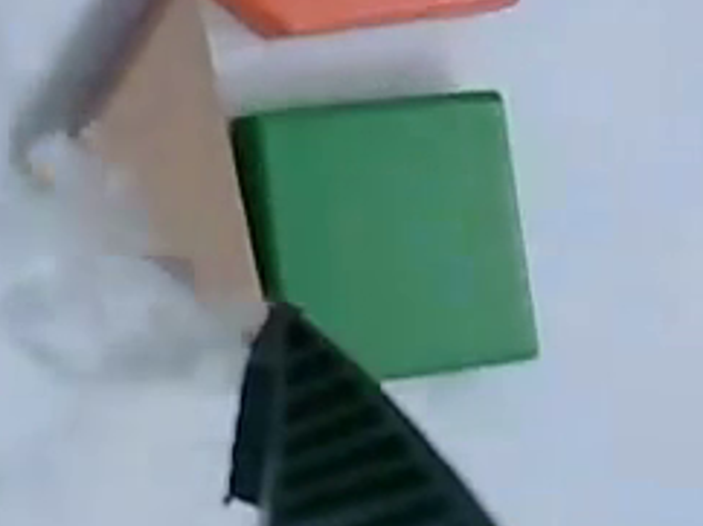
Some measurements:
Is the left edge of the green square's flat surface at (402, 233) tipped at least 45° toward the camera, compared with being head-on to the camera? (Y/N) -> N
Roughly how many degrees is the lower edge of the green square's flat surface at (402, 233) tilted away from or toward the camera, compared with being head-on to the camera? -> 1° away from the camera
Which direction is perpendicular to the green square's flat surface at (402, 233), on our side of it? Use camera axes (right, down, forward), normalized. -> [0.49, 0.03, -0.87]
